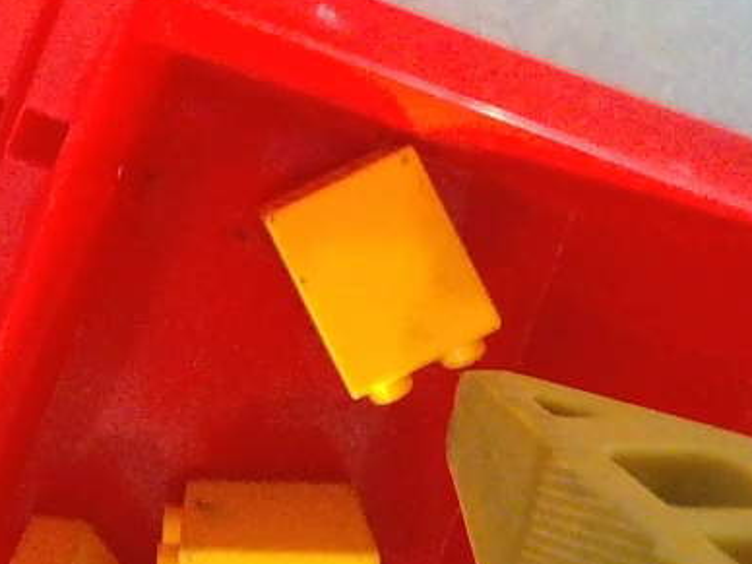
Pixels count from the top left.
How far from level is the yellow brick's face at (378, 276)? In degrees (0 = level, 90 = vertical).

4 deg

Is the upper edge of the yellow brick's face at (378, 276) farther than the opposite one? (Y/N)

N

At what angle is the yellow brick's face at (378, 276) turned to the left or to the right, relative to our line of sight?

right by 11 deg

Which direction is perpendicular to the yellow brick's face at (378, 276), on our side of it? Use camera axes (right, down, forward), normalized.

x=0.18, y=0.18, z=-0.97

